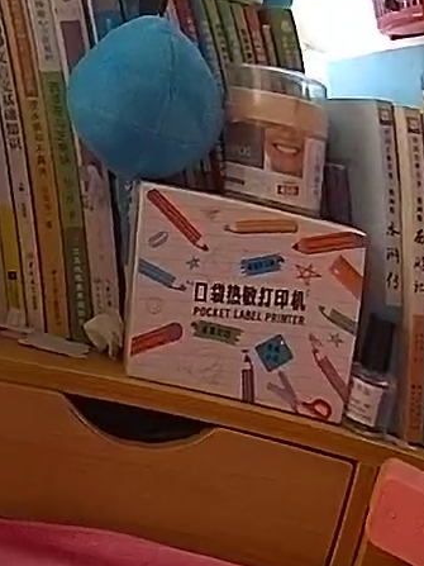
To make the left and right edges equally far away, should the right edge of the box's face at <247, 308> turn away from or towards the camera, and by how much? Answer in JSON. {"turn": "towards", "degrees": 8}
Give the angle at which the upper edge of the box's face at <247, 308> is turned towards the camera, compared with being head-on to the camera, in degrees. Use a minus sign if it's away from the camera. 6
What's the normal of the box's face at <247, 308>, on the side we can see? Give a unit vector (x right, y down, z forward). x=0.11, y=0.09, z=-0.99
